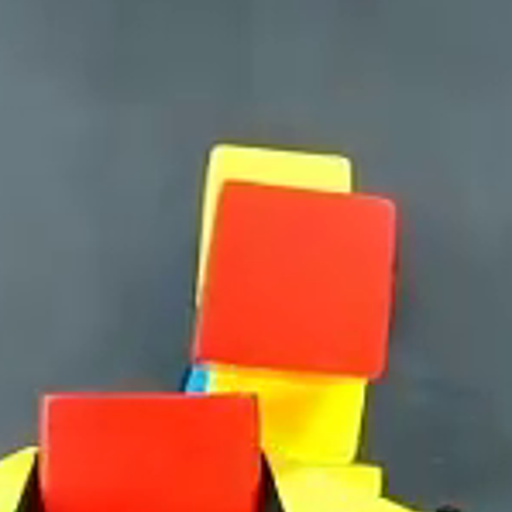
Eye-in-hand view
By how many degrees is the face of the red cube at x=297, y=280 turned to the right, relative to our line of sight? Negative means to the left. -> 7
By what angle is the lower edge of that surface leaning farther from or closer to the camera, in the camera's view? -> 10° closer to the camera
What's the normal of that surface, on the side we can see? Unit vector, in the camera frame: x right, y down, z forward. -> [0.07, -0.21, -0.98]
